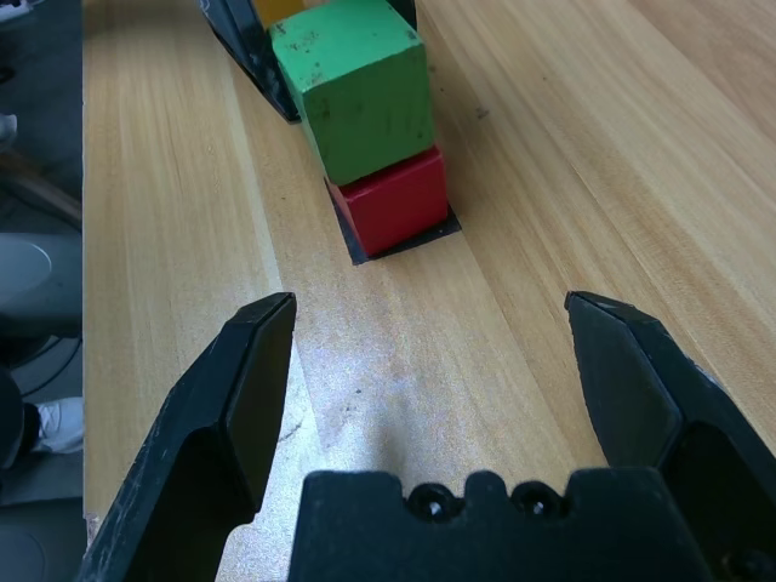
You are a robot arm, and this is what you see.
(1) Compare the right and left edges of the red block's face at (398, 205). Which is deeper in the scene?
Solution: The right edge
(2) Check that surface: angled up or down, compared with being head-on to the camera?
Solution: Down
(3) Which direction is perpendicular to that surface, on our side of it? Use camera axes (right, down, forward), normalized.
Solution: [0.42, 0.75, -0.50]
